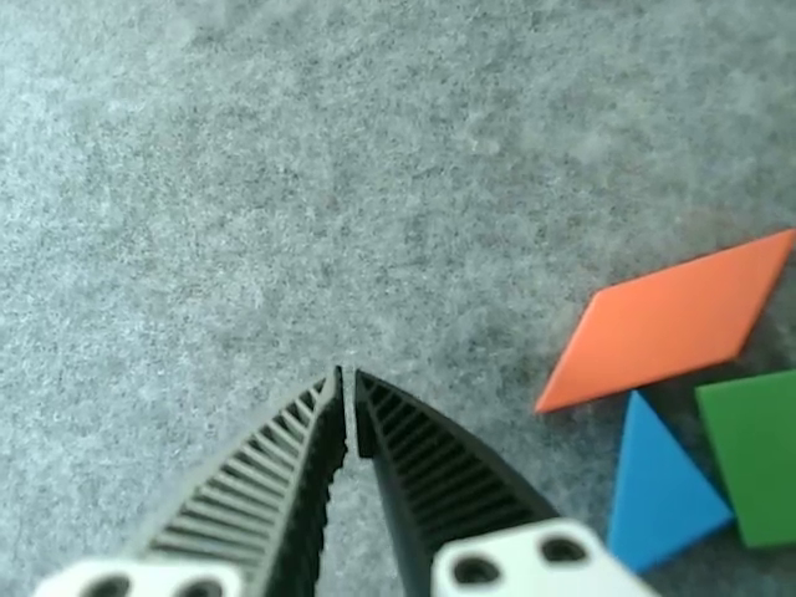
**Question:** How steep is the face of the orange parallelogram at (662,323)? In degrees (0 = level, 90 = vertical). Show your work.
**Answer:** Normal (right, down, forward): x=-0.39, y=-0.28, z=-0.88
Up: x=-0.31, y=-0.22, z=-0.92
Result: 6 degrees

